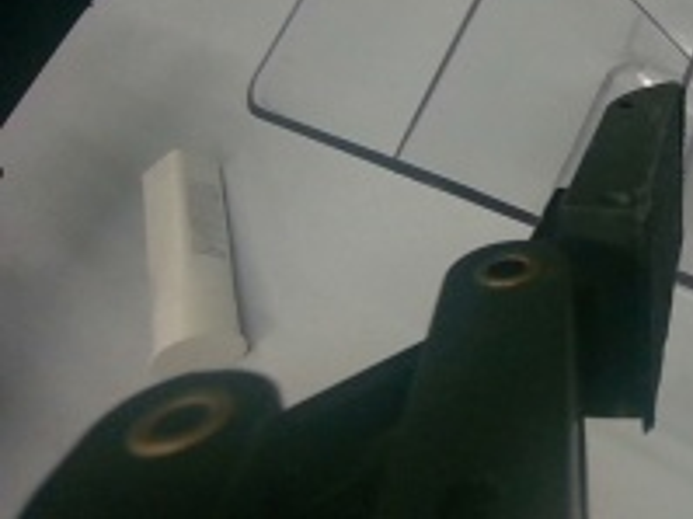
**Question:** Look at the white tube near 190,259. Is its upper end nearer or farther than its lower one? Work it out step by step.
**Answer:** Ends: upper 178,151; lower 202,371
Axis, lower to upper (right, down, forward): (-0.22, -0.74, 0.64)
Result: Farther.

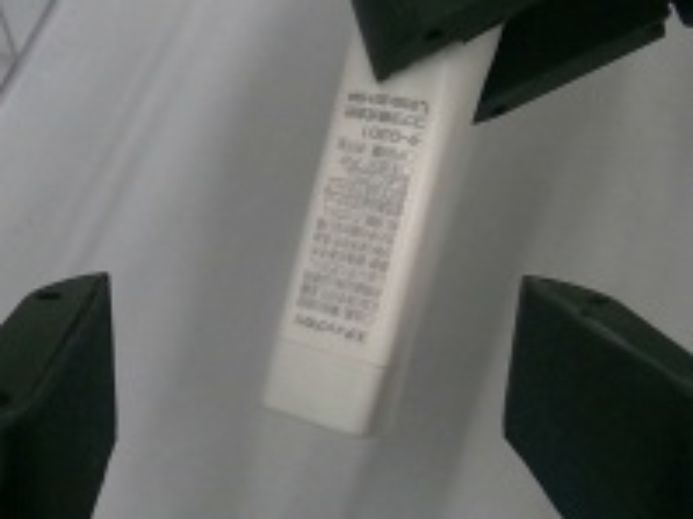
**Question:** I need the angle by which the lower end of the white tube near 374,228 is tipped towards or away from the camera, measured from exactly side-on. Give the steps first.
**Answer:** Ends: lower 319,424; upper 434,17
Axis, upper to lower (right, down, forward): (-0.27, 0.96, -0.02)
Result: 4° towards the camera.

